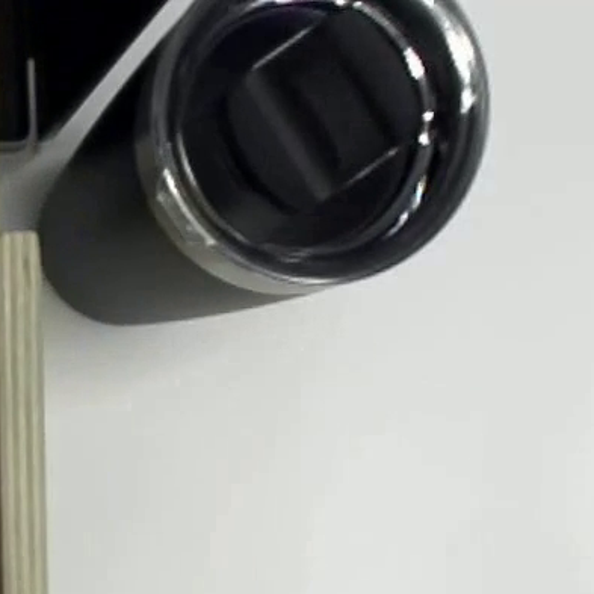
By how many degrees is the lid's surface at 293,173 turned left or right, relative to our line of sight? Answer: Right by 23 deg
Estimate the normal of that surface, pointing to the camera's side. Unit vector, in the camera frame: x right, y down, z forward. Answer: x=0.40, y=-0.02, z=-0.92
